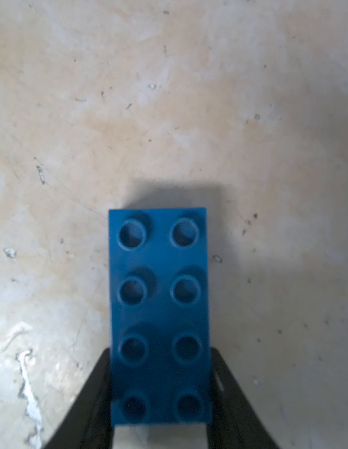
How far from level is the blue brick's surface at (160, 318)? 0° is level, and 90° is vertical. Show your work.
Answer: Normal (right, down, forward): [0.06, -0.03, -1.00]
Up: [0.08, -0.02, -1.00]
Result: 1 degree
